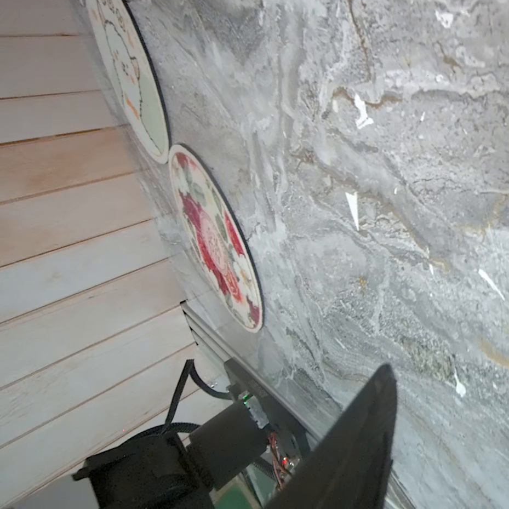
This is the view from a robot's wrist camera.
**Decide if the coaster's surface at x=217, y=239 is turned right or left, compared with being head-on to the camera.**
Left.

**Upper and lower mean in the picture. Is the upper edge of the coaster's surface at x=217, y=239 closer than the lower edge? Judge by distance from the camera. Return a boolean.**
True

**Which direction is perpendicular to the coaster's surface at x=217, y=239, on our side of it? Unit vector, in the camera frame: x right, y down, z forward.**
(-0.89, 0.39, -0.24)

